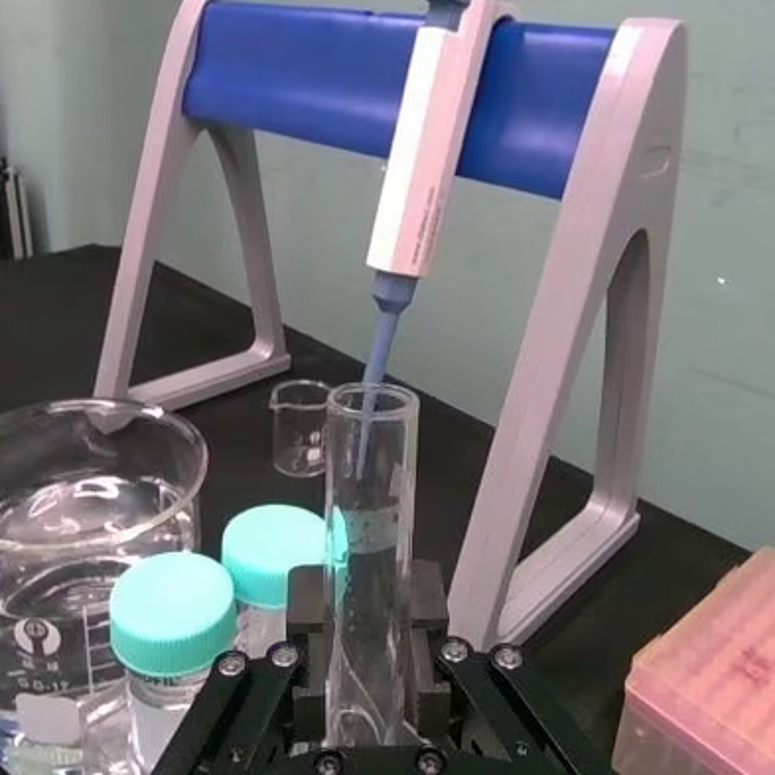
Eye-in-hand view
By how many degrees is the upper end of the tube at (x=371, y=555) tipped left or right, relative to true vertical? 2° left.
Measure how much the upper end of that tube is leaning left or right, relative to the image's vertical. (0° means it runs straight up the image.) 3° right.
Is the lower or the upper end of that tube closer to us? Upper.
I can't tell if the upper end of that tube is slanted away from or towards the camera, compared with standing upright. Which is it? Away.
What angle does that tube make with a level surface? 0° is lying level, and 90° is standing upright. 76°.
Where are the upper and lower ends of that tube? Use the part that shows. (x=380, y=384) and (x=360, y=747)
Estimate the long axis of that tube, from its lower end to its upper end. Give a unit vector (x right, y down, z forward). (0.06, -0.97, -0.23)
